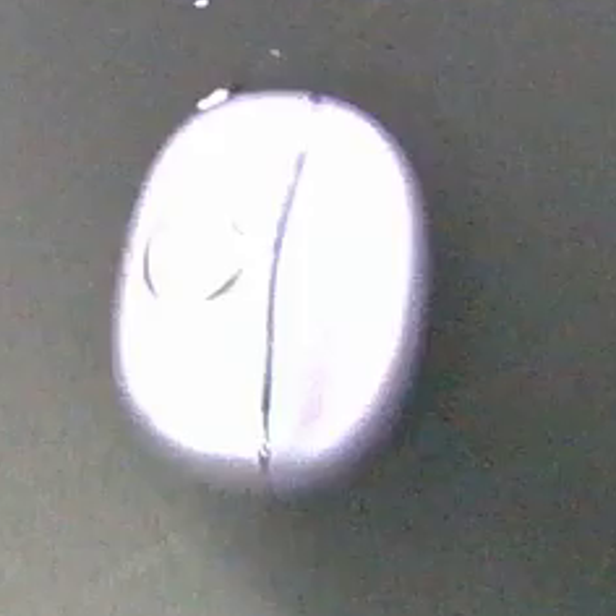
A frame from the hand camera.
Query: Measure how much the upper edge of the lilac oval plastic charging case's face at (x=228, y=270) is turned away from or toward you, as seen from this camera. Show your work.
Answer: Normal (right, down, forward): x=-0.27, y=-0.16, z=-0.95
Result: away from me by 12 degrees
